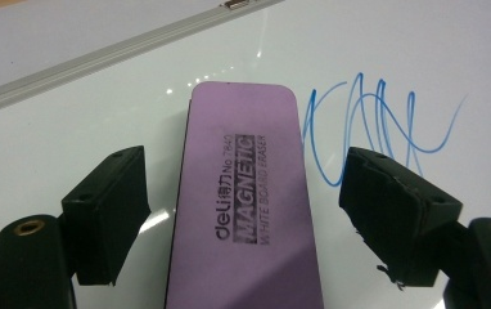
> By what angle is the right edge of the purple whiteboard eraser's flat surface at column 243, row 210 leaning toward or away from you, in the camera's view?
Away by 7 degrees
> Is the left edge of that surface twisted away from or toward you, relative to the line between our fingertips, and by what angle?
Toward by 2 degrees
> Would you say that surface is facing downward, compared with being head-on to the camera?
No
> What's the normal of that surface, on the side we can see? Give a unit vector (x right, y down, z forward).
x=0.11, y=-0.55, z=-0.83
